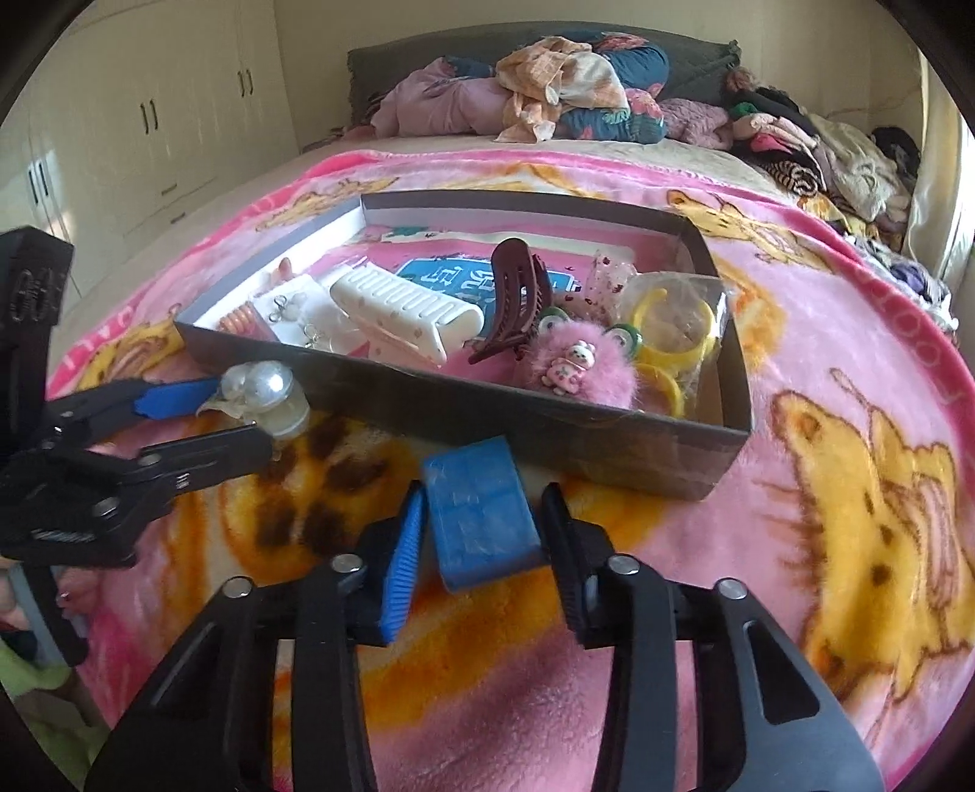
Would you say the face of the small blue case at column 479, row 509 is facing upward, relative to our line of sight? yes
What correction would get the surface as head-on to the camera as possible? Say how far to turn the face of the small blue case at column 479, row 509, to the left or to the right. turn it 11 deg to the right
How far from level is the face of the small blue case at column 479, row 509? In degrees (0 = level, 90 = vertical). 5 deg
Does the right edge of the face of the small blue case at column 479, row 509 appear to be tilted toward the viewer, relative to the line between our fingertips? yes
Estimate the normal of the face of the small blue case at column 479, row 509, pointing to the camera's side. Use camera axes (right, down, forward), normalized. (-0.15, -0.68, -0.72)
